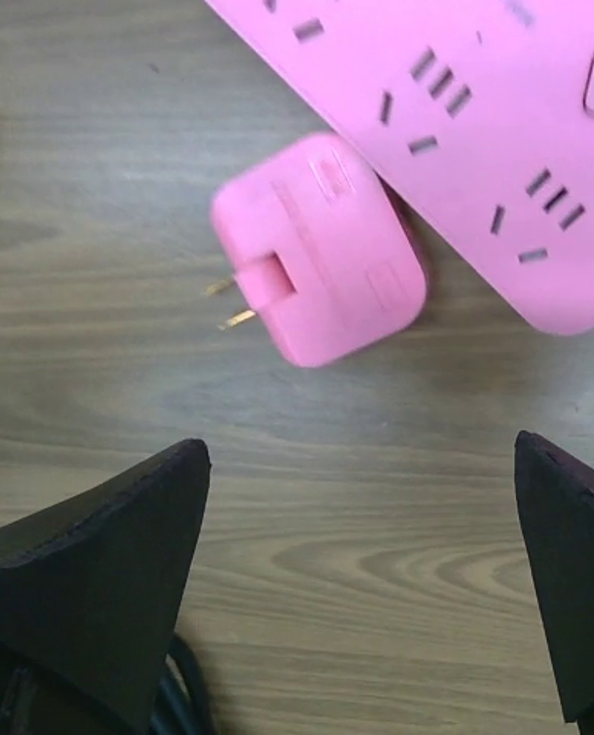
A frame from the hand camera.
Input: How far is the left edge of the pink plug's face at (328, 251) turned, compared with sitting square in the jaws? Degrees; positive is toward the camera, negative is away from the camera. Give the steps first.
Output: Normal (right, down, forward): [-0.28, 0.28, -0.92]
Line between the fingertips: [0.99, -0.01, -0.14]
Result: -8
